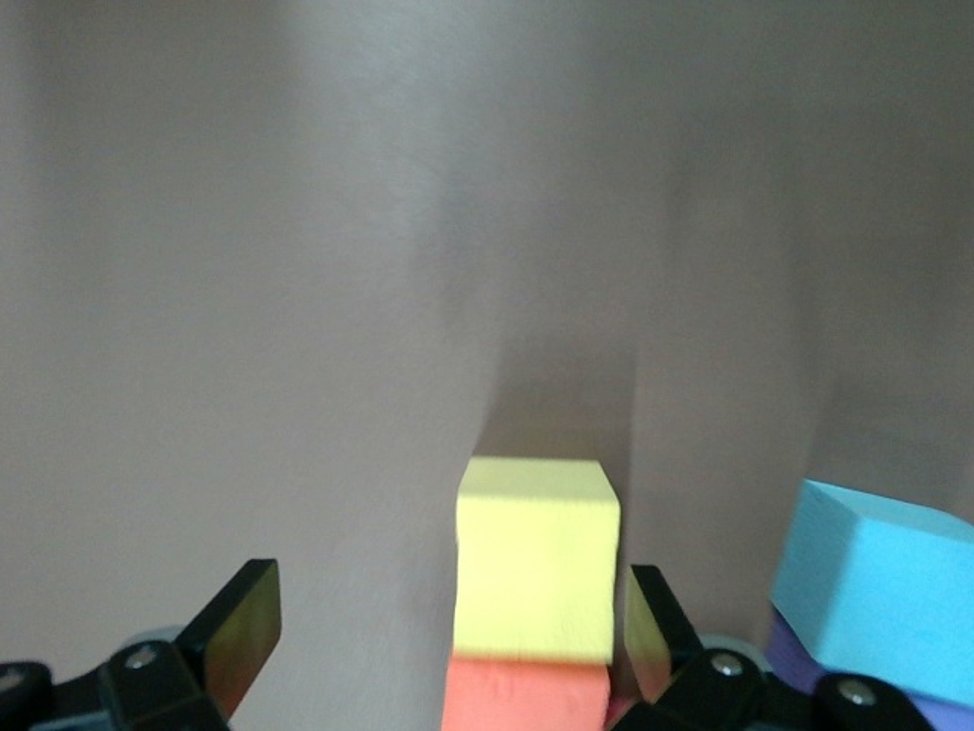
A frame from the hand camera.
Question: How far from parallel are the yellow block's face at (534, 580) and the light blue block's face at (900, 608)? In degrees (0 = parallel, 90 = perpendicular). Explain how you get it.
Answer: Normal (right, down, forward): [-0.04, 0.09, -1.00]
Other normal: [-0.13, 0.07, -0.99]
Result: 5 deg.

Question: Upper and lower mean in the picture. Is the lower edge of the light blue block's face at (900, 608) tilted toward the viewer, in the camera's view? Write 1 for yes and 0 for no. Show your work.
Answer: Normal (right, down, forward): [-0.13, 0.07, -0.99]
Result: 0

